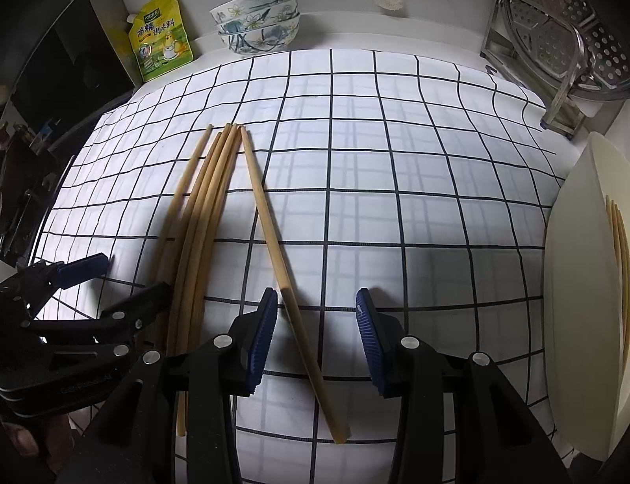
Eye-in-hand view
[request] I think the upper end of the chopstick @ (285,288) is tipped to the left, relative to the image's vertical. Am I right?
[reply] yep
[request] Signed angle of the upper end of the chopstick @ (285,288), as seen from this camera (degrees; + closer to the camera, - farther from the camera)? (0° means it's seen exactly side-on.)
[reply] -25
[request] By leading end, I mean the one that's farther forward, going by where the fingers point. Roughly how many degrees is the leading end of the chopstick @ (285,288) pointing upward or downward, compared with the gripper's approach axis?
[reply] 51° up
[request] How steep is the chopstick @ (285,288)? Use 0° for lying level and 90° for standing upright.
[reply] 1°
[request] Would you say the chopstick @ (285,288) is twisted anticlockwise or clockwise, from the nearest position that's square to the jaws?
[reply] anticlockwise
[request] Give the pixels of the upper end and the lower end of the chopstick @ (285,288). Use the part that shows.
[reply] (243,126) and (341,443)
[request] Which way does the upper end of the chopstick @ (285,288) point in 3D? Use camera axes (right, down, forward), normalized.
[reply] (-0.32, -0.87, 0.39)
